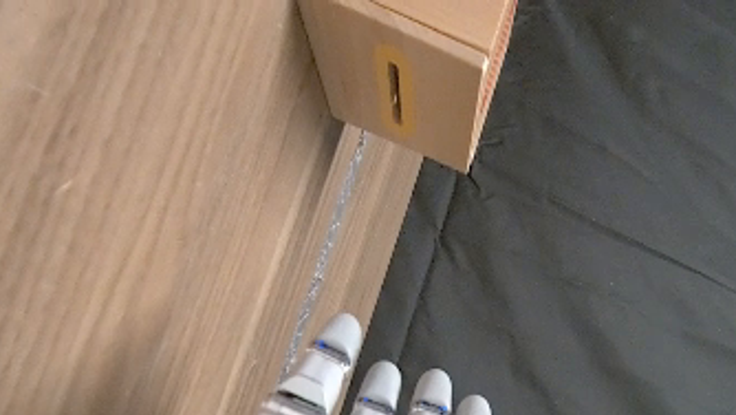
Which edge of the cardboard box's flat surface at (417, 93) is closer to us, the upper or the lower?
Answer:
Upper
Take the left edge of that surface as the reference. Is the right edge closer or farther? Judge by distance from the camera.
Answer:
Closer
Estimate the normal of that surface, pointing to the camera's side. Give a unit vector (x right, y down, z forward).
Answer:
x=-0.37, y=0.85, z=-0.37
